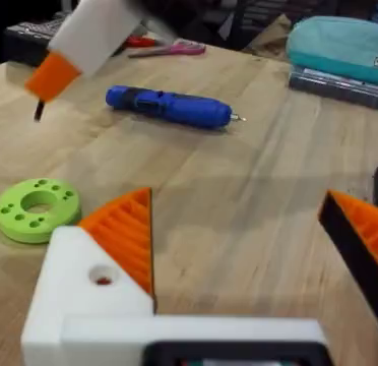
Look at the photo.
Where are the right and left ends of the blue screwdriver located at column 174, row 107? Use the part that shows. column 244, row 121 and column 106, row 93
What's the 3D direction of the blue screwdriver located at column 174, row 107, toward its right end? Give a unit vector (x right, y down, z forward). (0.96, 0.24, -0.13)
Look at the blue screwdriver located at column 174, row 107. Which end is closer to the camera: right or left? Right
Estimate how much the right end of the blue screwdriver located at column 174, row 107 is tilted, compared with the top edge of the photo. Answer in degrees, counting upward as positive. -11
